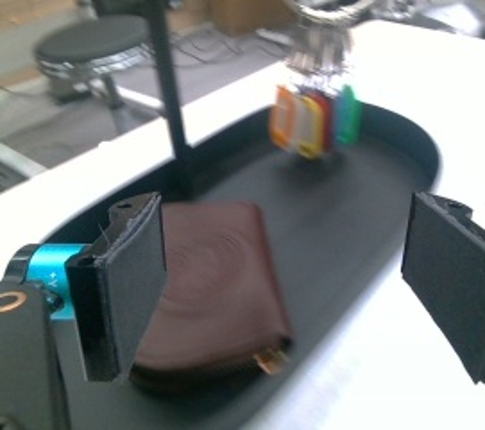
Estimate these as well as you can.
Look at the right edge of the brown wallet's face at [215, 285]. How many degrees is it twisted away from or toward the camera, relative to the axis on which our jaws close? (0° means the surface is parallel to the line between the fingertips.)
1 deg toward
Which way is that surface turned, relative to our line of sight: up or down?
up
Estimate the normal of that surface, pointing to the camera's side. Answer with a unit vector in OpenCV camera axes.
[-0.03, -0.76, -0.65]
